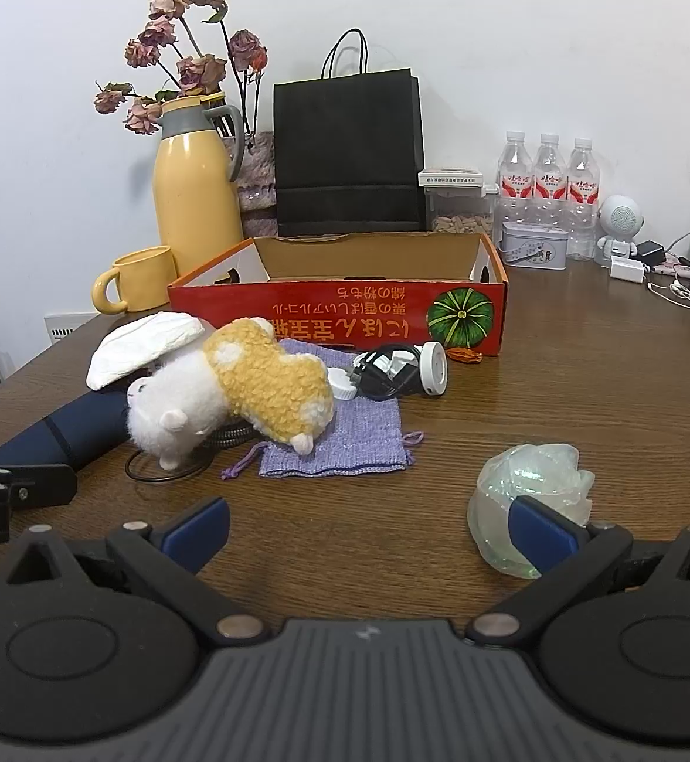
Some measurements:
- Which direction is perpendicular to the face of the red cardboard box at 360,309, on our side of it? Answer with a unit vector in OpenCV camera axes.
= x=-0.21, y=0.53, z=-0.82
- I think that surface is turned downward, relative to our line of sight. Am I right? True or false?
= True.
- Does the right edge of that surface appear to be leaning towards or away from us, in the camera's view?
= Towards us.
